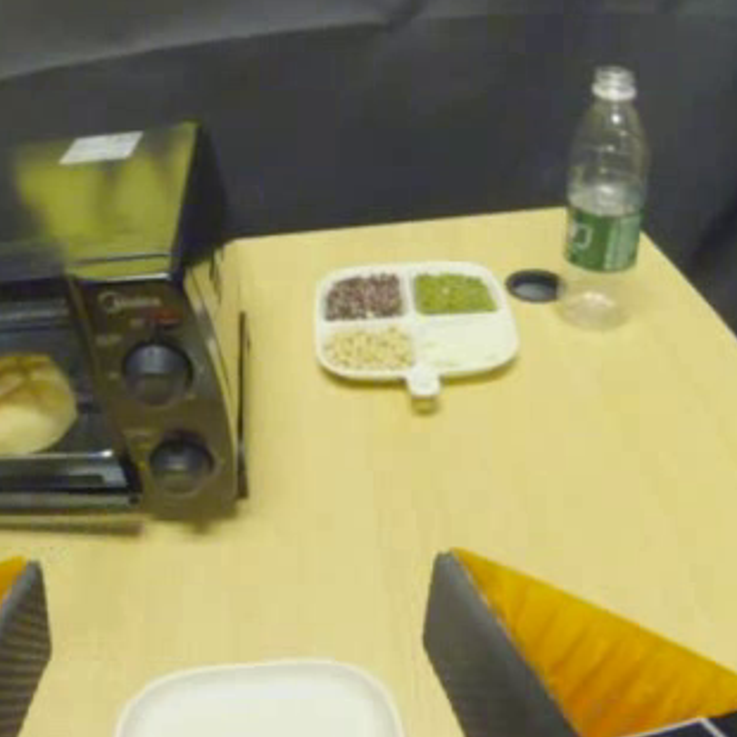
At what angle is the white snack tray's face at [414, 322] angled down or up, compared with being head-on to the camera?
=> 50° up.
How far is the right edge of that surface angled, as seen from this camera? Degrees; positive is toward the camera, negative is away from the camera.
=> 0
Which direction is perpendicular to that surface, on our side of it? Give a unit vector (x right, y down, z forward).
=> (-0.03, -0.72, -0.69)
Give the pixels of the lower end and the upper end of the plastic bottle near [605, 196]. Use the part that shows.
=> [588, 326] and [613, 66]
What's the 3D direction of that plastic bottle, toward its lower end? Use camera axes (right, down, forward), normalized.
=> (-0.05, 0.90, 0.43)
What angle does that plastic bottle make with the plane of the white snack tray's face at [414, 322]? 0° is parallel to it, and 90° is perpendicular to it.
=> 71°.
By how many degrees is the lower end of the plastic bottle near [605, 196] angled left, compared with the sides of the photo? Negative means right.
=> 6
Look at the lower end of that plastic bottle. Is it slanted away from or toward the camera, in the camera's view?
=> Away.
